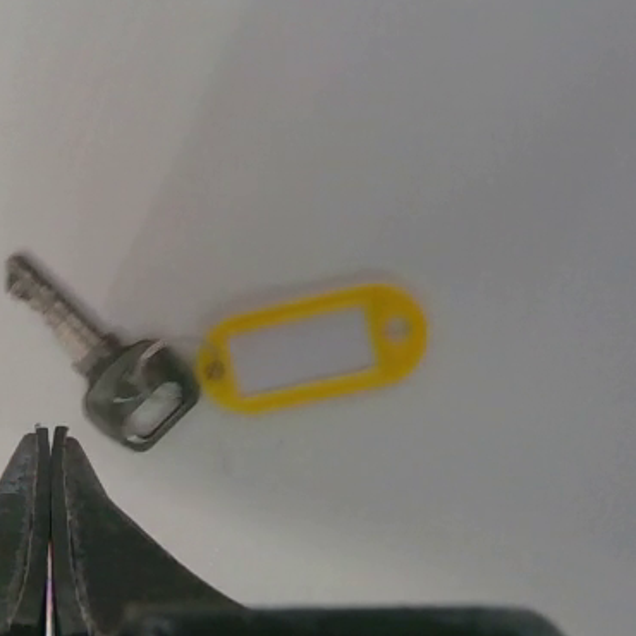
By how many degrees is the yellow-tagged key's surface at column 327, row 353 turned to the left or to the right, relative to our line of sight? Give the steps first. Normal (right, down, forward): [0.16, 0.02, -0.99]
Result: right by 10°
